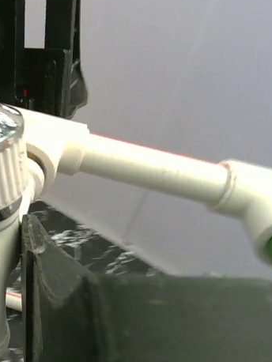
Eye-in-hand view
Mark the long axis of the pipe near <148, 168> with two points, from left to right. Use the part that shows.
<81, 151> and <225, 188>
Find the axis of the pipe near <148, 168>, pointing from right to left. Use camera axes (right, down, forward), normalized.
x=-0.94, y=-0.26, z=-0.23
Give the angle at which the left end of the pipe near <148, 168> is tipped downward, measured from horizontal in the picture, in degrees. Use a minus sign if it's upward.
-15
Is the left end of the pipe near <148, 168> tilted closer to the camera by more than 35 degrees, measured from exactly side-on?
No.
